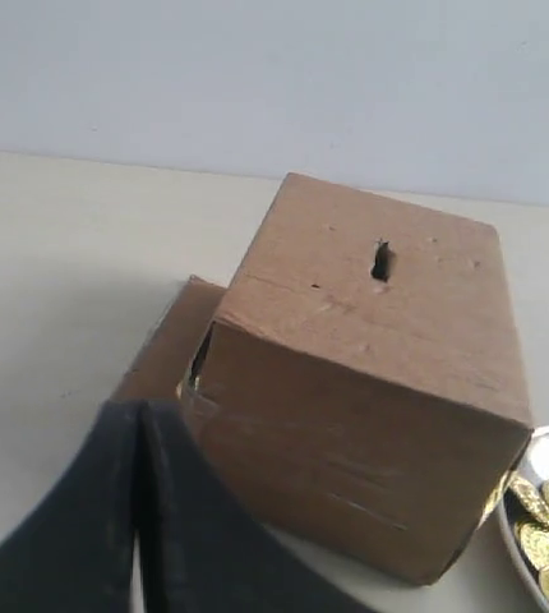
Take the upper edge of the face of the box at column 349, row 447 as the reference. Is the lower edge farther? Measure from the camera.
yes
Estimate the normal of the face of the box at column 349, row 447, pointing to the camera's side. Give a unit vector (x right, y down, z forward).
x=-0.17, y=0.48, z=-0.86
